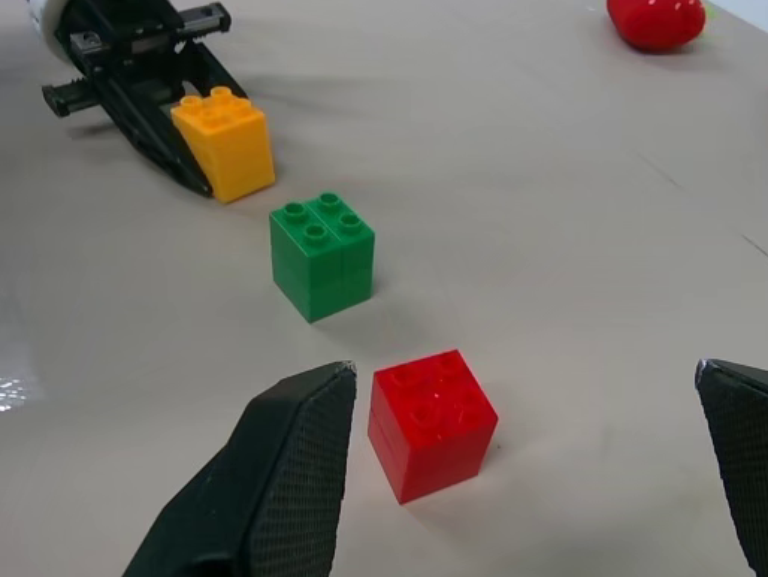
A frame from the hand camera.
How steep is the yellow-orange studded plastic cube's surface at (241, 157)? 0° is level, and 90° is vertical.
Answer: 89°
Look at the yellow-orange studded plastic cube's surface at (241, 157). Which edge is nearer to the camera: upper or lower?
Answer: upper
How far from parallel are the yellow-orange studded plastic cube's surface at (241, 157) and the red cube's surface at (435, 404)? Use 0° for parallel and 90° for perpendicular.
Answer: 90°
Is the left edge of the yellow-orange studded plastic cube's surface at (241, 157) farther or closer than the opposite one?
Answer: closer
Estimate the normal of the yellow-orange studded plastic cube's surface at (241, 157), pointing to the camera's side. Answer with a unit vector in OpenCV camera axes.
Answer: (0.64, 0.56, -0.53)
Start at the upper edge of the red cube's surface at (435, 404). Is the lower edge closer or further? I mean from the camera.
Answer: closer
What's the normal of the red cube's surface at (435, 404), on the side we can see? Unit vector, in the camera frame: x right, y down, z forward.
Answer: (0.03, -0.70, -0.71)
